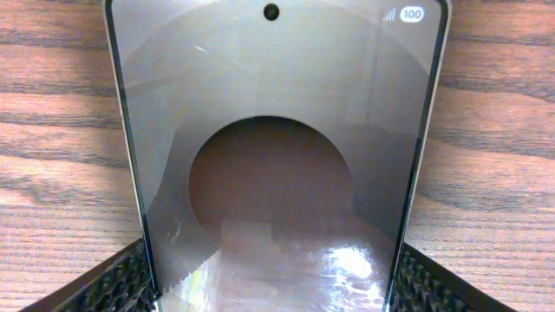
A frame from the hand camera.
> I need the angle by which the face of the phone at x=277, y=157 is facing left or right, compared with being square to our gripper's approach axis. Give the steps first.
Normal (right, down, forward): x=-0.04, y=0.36, z=-0.93
Fingers: x=0.01, y=-0.44, z=0.90
Result: 1 deg left
